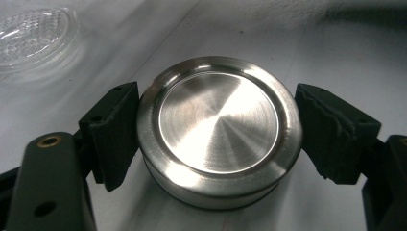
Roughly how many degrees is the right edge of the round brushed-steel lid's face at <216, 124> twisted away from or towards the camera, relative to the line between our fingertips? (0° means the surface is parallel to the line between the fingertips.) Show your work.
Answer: Normal (right, down, forward): (0.02, -0.52, -0.86)
Line between the fingertips: (1.00, 0.00, 0.00)
Result: Away by 1 degree.
